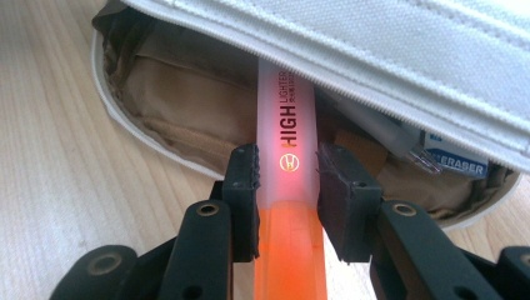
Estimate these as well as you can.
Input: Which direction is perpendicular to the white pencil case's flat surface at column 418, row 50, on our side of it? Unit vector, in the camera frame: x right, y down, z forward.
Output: [-0.26, 0.34, -0.90]
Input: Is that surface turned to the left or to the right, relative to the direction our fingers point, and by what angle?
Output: To the left by 15 degrees
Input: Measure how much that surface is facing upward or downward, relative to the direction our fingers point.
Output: Downward by 3 degrees
